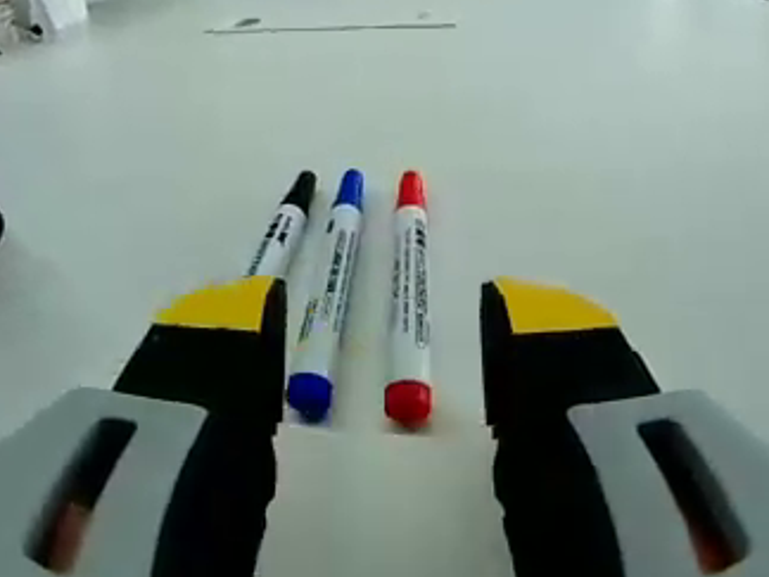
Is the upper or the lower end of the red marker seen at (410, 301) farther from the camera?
The upper end.

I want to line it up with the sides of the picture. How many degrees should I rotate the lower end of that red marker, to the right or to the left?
0 degrees.

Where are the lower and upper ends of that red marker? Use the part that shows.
(408, 428) and (410, 172)

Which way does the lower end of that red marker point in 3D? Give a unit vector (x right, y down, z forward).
[-0.04, 0.71, -0.70]

